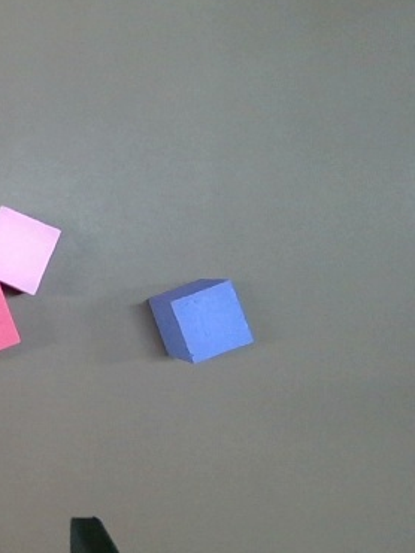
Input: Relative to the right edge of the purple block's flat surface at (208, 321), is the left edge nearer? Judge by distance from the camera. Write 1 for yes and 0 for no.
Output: 1
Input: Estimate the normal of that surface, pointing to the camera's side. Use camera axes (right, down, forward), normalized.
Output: (0.40, -0.03, -0.92)
